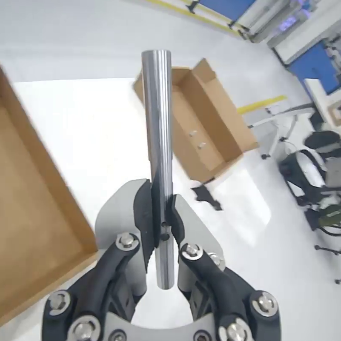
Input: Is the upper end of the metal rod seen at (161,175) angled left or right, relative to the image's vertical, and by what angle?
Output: 2 degrees left
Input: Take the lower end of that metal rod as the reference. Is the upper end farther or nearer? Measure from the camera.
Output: nearer
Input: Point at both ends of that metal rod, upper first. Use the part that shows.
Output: (155,50) and (166,289)
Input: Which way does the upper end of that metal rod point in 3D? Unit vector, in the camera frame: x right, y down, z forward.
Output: x=-0.03, y=-0.97, z=-0.24
